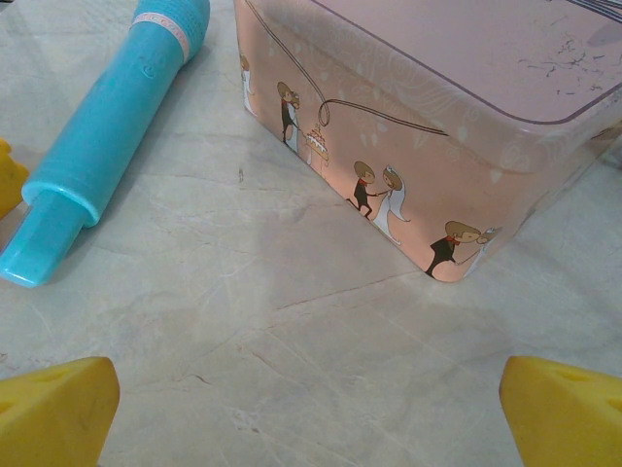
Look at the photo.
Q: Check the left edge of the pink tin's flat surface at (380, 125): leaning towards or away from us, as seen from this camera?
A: away from us
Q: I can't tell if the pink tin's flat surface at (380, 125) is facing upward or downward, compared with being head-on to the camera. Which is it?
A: downward
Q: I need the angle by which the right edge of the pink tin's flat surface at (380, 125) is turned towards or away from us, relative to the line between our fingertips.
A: towards us by 53°
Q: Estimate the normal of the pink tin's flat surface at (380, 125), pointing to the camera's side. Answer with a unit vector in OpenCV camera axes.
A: [-0.79, 0.49, -0.38]
